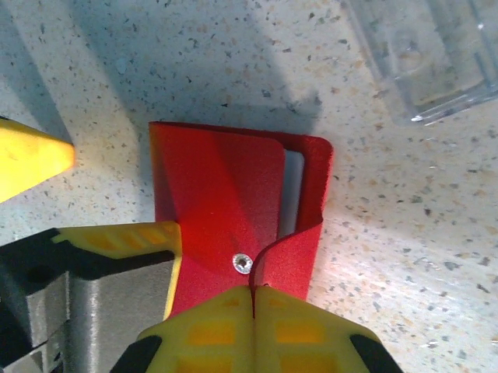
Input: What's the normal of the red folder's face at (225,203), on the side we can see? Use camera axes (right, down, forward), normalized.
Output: [-0.48, 0.22, -0.85]
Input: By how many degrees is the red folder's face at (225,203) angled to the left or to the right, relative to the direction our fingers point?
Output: Left by 29°
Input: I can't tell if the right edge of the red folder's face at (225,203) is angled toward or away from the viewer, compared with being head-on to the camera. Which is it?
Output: Toward
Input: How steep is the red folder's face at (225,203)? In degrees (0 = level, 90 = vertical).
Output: 2°
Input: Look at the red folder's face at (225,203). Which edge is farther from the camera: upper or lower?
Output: Lower
